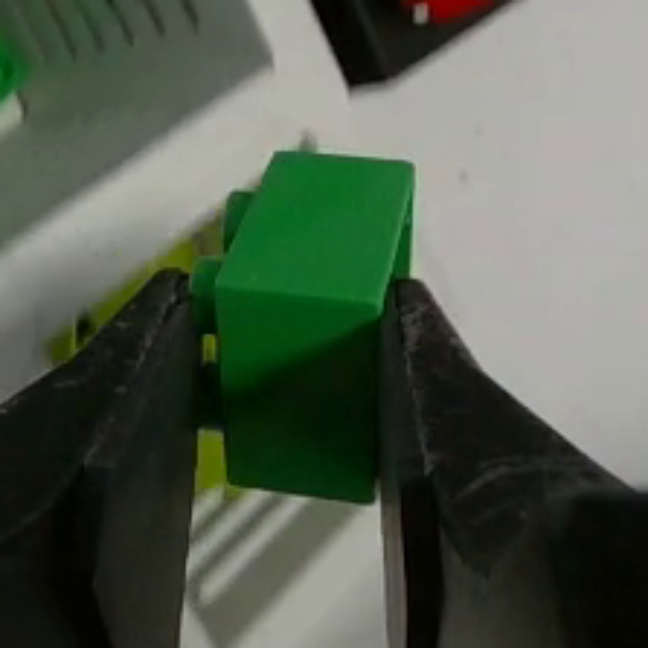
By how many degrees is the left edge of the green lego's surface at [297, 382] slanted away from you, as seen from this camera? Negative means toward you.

12

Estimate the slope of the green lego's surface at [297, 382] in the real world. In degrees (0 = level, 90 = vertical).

58°

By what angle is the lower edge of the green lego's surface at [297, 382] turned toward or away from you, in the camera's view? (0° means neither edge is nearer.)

away by 40°

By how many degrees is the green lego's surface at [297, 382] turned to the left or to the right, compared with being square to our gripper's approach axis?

left by 8°

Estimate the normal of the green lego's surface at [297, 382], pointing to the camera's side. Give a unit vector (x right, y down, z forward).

[-0.14, 0.60, -0.79]

